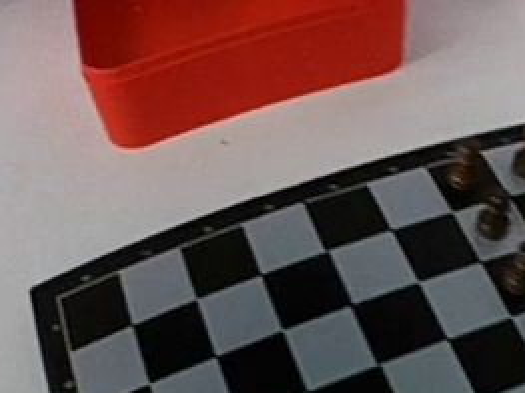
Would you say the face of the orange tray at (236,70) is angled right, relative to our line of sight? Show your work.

Normal (right, down, forward): [0.29, 0.69, -0.66]
Result: yes

